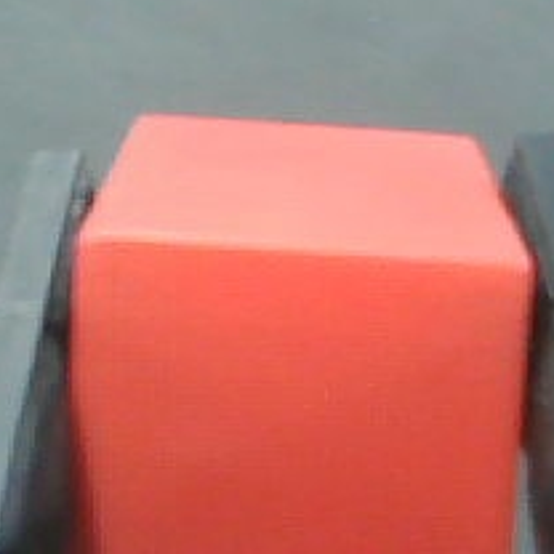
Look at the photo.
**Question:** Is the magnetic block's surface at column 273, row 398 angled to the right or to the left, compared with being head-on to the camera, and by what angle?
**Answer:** 3° to the right.

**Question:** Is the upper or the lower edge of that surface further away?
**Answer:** The lower edge.

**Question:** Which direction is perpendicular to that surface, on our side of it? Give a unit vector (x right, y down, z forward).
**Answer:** (0.04, 0.43, -0.90)

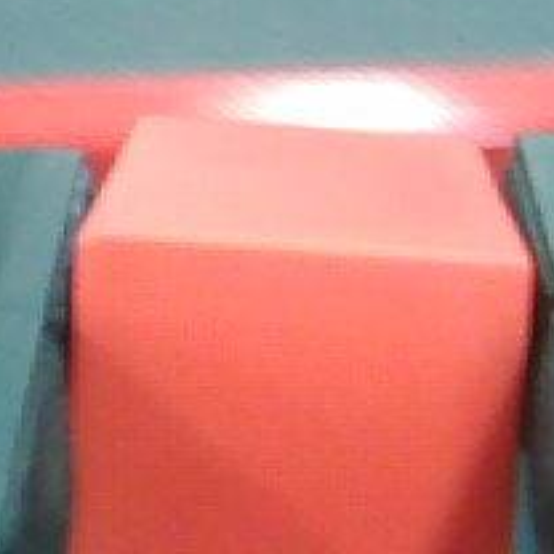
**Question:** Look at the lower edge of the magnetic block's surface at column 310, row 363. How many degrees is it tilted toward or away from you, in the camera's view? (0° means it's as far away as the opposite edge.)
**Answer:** 31° away from me.

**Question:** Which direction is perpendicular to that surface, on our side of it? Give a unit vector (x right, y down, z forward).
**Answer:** (-0.07, 0.46, -0.88)

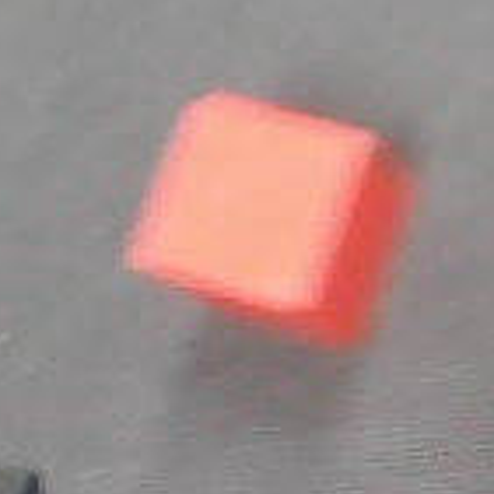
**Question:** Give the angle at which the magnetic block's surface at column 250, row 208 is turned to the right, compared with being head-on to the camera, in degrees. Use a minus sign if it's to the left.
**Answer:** -18

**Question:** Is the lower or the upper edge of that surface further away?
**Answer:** The upper edge.

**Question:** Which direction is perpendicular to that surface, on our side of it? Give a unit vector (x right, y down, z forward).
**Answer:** (-0.29, -0.31, -0.90)

